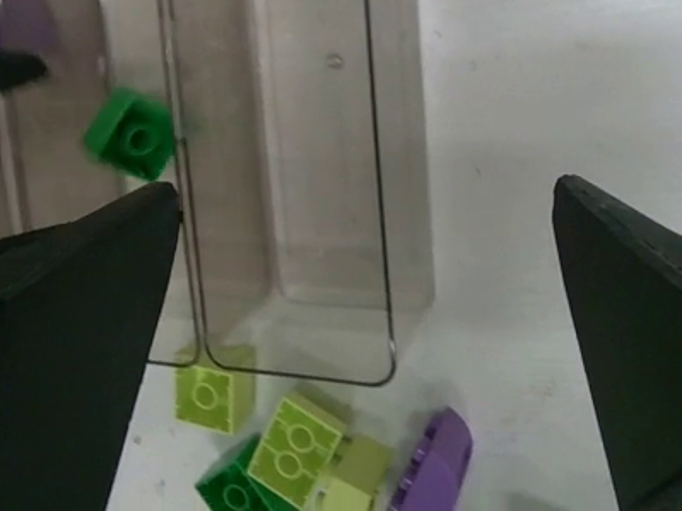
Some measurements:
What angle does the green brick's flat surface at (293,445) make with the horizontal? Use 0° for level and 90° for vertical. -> 4 degrees.
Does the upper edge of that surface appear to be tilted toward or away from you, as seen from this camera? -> Toward me.
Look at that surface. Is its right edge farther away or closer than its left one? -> Closer.
